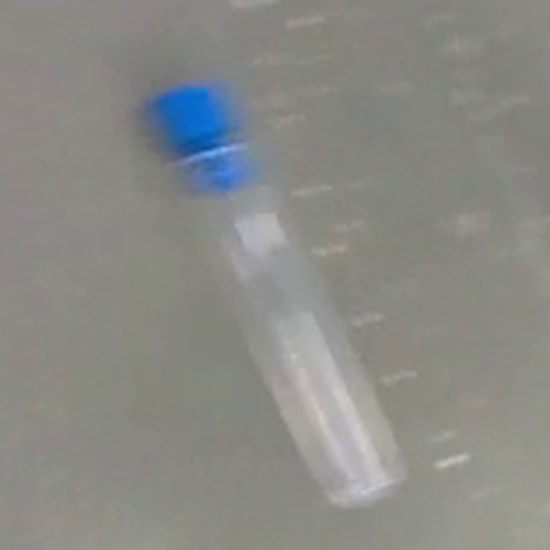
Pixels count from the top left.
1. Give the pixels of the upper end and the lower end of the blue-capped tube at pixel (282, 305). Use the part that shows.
(179, 87) and (373, 499)
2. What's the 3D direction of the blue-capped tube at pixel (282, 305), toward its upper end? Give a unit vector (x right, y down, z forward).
x=-0.36, y=-0.93, z=0.02
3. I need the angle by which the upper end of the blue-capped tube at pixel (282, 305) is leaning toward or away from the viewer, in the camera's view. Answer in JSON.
{"direction": "none", "degrees": 0}
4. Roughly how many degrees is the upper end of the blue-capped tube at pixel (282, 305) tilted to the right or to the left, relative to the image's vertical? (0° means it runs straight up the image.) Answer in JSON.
{"direction": "left", "degrees": 25}
